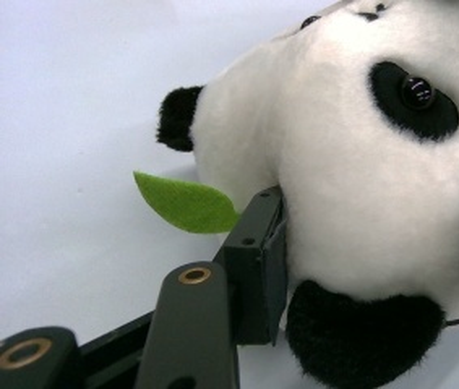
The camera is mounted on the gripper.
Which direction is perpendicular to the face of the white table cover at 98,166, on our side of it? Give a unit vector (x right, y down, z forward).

(0.06, -0.57, -0.82)

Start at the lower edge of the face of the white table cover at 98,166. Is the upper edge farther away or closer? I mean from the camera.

Farther away

